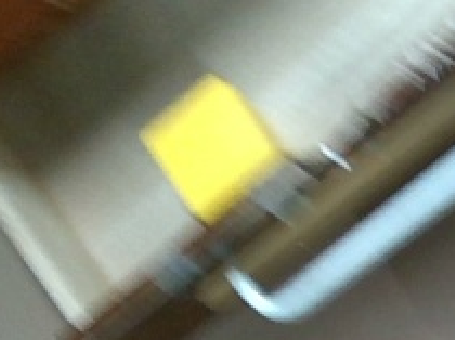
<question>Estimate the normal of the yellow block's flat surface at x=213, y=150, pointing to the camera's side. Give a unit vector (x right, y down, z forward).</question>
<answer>x=-0.43, y=-0.28, z=-0.86</answer>
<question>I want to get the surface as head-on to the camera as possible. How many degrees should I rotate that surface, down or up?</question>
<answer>turn it down by 19 deg</answer>
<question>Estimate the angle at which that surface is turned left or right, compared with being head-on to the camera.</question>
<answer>left by 27 deg</answer>
